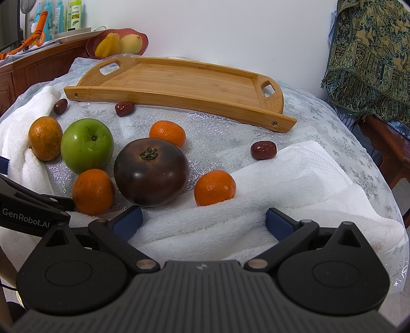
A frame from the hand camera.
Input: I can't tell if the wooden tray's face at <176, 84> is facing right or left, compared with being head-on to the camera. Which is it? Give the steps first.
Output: Normal (right, down, forward): (0.14, -0.74, -0.65)
Result: Right.
